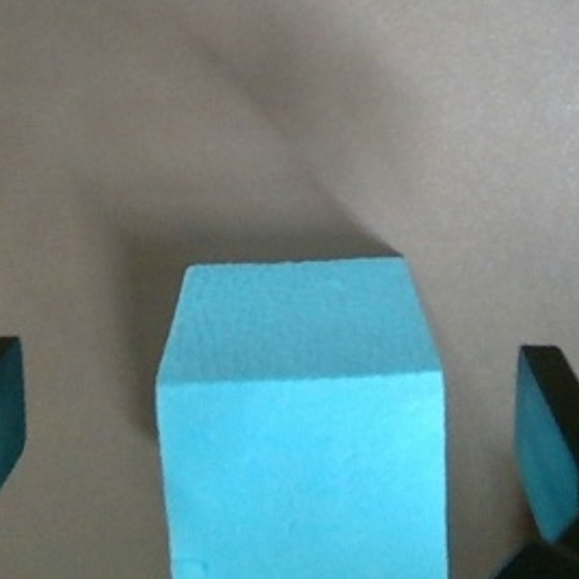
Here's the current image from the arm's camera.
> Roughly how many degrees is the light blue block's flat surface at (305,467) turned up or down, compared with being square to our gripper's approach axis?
5° down
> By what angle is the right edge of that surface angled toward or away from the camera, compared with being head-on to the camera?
0°
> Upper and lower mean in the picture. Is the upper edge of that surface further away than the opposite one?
no
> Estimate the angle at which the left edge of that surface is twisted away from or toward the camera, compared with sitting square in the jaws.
1° toward
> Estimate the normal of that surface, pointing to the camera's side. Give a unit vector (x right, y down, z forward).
(-0.02, 0.42, -0.91)
